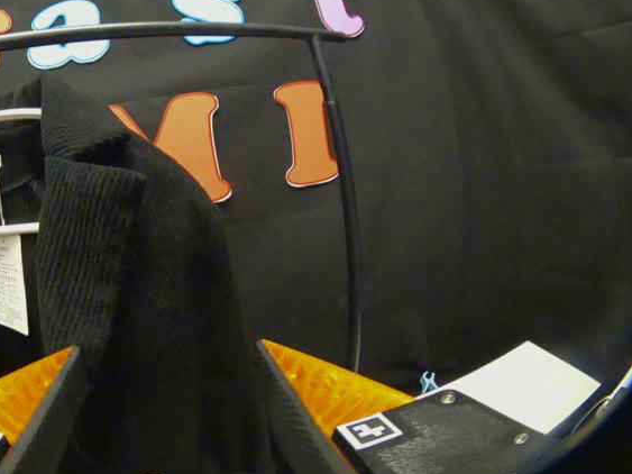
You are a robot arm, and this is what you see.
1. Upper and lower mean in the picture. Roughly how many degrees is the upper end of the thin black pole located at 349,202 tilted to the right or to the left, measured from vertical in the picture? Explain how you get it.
Ends: upper 311,35; lower 350,372
Result: 7 deg to the left
